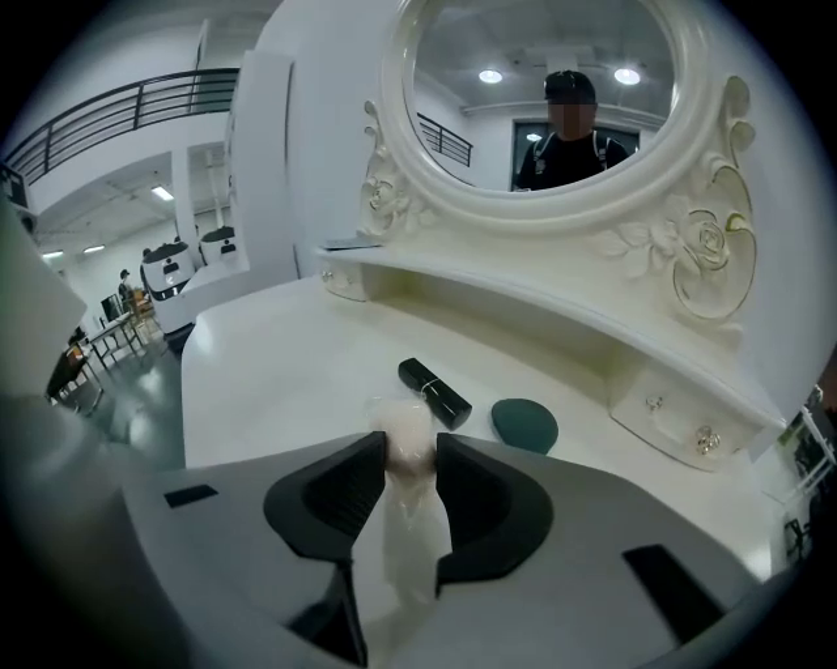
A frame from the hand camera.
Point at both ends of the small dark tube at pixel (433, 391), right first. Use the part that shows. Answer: (465, 421) and (402, 362)
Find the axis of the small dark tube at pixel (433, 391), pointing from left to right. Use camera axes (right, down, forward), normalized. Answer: (0.61, 0.44, -0.66)
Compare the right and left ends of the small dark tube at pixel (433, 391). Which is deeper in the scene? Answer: left
